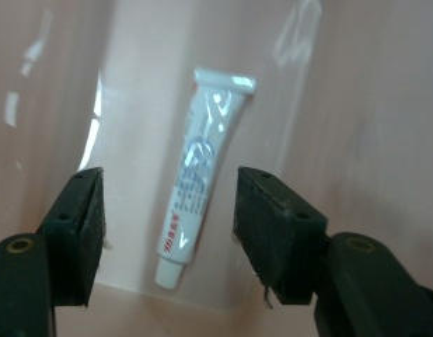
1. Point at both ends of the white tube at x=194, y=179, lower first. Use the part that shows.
x=166, y=287 and x=222, y=70
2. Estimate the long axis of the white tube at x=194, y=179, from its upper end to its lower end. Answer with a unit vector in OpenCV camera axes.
[-0.24, 0.97, -0.09]
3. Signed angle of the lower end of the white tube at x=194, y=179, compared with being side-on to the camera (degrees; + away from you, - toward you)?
-2
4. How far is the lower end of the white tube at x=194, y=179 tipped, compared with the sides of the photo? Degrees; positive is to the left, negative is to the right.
14
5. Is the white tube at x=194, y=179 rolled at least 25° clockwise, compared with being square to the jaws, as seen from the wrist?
no
